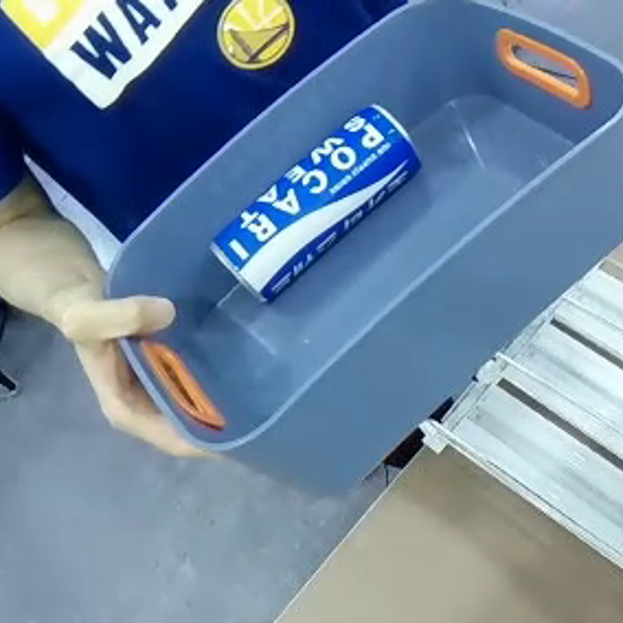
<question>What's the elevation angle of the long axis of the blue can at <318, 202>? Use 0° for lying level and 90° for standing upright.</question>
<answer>1°.</answer>
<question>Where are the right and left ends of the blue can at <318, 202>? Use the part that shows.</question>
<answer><403, 130> and <235, 277></answer>
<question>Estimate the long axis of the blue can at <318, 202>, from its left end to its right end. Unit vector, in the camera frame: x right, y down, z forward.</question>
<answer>x=0.73, y=-0.68, z=0.01</answer>
